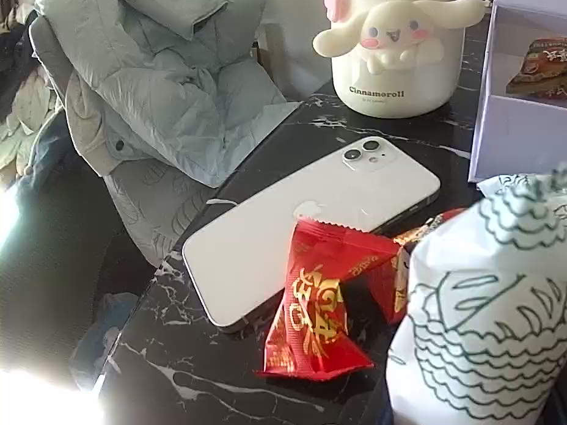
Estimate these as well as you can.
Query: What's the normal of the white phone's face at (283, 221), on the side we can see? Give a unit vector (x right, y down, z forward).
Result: [-0.26, -0.69, -0.68]
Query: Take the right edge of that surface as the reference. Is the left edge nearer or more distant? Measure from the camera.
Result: More distant
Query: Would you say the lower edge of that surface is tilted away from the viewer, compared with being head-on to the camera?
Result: No
